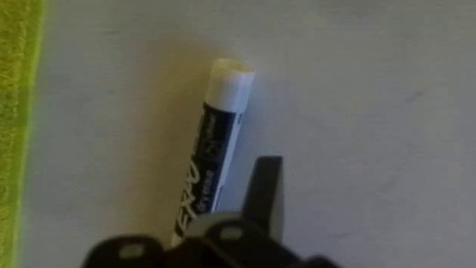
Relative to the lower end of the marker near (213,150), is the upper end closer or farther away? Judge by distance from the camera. closer
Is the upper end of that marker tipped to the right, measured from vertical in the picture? yes
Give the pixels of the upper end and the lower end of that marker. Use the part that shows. (239,61) and (186,244)
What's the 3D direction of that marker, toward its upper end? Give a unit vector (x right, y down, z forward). [0.26, -0.90, -0.36]
